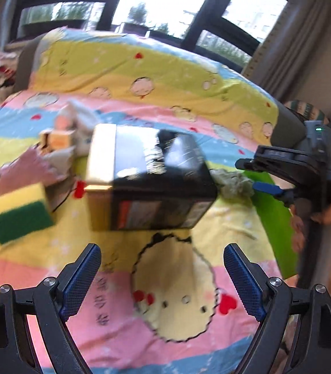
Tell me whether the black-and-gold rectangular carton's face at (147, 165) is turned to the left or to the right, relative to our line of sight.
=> To the right.
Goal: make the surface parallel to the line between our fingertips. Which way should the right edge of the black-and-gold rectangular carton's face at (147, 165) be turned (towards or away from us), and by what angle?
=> Turn it 14 deg towards us.
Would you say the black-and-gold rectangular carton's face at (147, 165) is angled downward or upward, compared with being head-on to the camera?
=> Upward.
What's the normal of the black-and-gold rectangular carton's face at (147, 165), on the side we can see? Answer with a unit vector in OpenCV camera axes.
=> x=0.27, y=-0.62, z=-0.74
